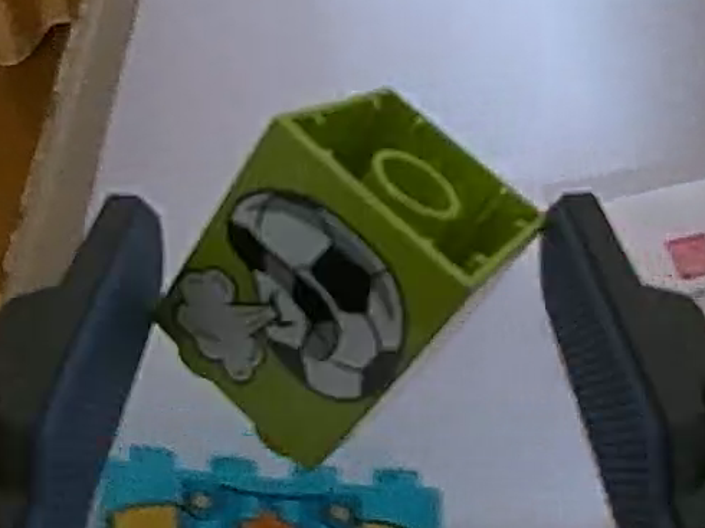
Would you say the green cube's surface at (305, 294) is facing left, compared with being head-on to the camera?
Yes
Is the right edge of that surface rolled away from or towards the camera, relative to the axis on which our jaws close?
Towards the camera
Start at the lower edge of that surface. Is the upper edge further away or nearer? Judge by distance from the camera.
Nearer
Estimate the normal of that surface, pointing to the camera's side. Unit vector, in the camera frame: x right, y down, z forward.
x=-0.44, y=0.26, z=-0.86
